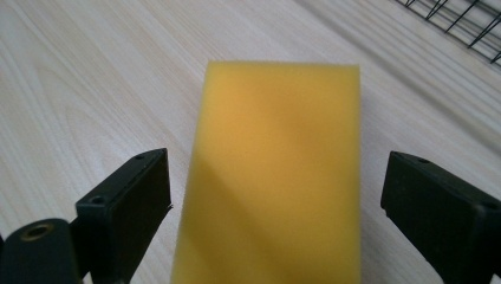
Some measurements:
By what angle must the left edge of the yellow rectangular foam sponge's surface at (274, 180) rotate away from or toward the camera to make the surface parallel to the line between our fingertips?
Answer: turn it toward the camera by 7°
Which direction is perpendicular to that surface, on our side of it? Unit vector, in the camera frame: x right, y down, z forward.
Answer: [-0.11, -0.27, -0.96]
